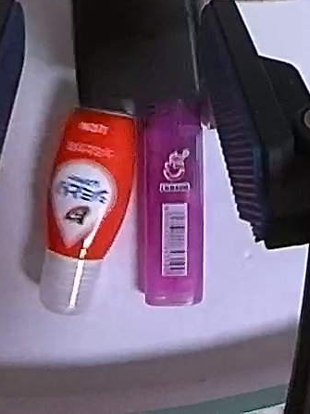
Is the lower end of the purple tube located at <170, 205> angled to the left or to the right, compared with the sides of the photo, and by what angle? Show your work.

Ends: lower <173, 306>; upper <166, 102>
Result: 2 degrees right.

